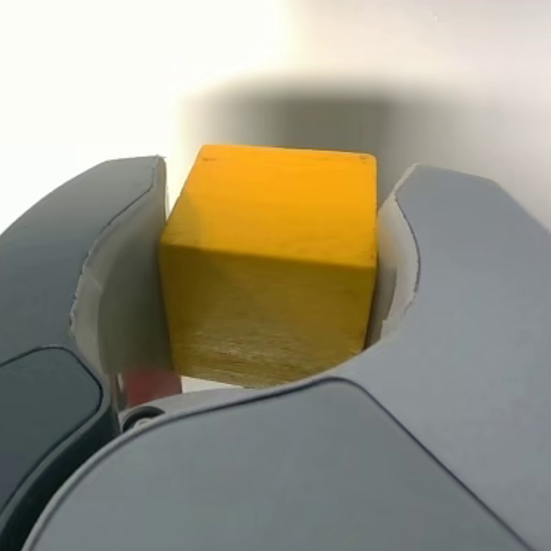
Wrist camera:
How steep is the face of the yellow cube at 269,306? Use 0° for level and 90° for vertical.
4 degrees
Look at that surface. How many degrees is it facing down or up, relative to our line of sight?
Down by 43 degrees
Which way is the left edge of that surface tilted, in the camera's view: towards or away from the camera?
Away from the camera
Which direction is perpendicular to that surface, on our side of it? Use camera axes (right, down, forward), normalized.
[-0.14, 0.64, -0.76]
